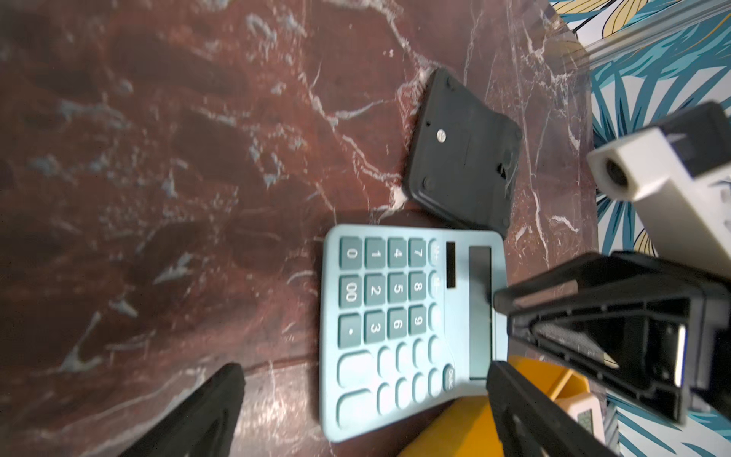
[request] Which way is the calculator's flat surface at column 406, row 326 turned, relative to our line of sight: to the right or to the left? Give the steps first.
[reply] Normal (right, down, forward): [0.47, -0.05, -0.88]
Result: to the right
